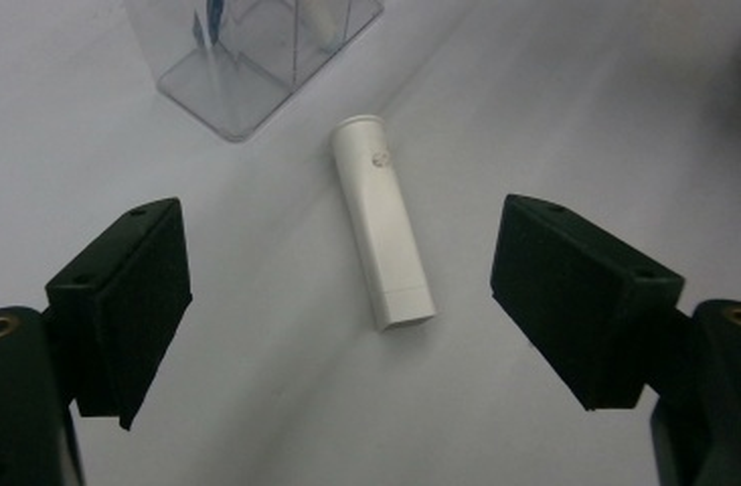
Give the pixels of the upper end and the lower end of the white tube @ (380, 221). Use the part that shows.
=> (352, 118) and (408, 325)
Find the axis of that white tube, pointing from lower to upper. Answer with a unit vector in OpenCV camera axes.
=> (-0.24, -0.93, 0.28)
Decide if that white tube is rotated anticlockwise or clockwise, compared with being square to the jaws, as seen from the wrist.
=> Anticlockwise
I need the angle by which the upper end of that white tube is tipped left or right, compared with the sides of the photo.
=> Left by 15°
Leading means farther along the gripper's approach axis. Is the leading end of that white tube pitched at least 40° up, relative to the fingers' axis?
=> Yes
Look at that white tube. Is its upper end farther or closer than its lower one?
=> Farther
